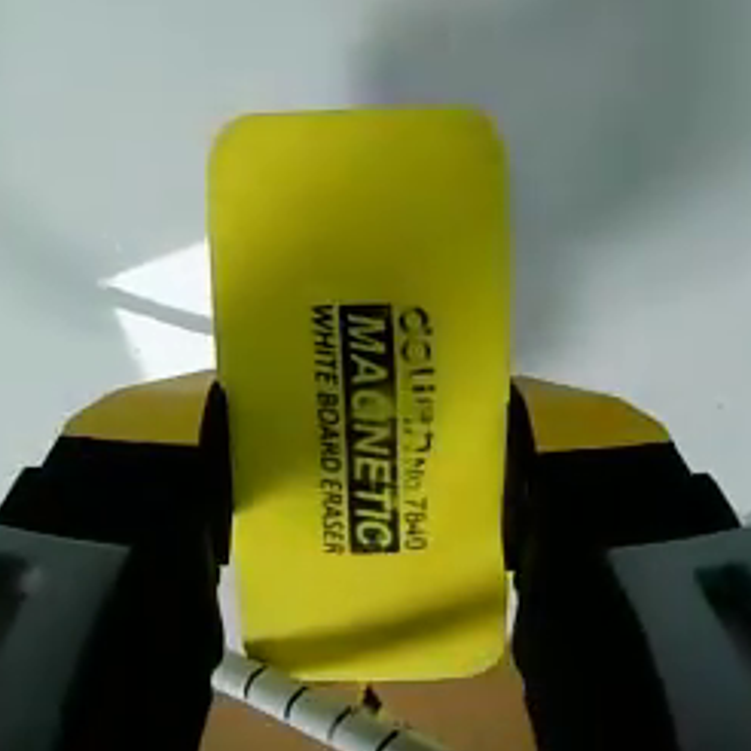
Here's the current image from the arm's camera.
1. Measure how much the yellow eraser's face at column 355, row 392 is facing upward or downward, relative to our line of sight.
14° downward
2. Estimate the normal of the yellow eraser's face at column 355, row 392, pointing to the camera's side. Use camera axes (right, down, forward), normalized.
(0.01, 0.21, -0.98)
